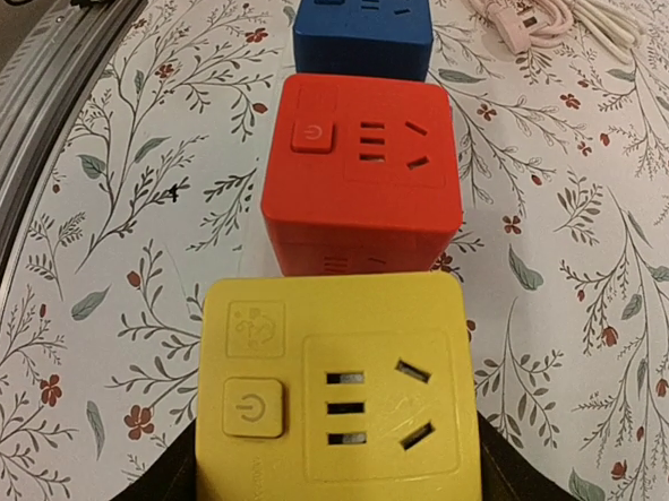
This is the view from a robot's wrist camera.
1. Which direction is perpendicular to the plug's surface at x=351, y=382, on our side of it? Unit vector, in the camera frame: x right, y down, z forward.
x=0.00, y=-0.41, z=-0.91
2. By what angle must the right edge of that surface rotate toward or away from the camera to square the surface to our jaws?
0°
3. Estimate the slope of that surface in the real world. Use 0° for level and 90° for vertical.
3°
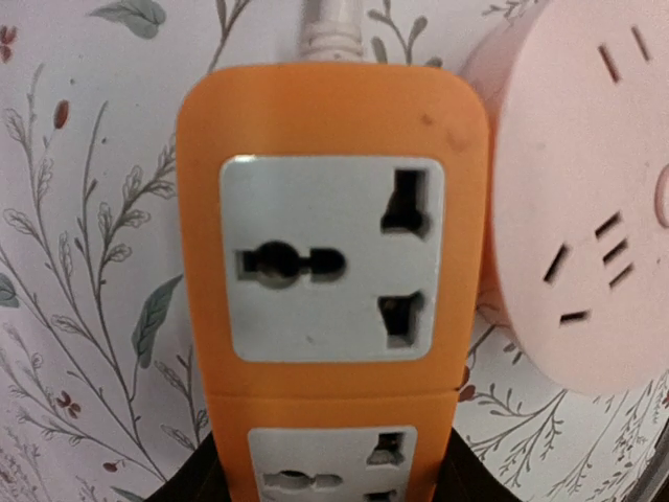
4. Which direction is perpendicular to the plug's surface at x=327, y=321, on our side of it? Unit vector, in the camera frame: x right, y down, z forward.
x=0.03, y=0.25, z=-0.97
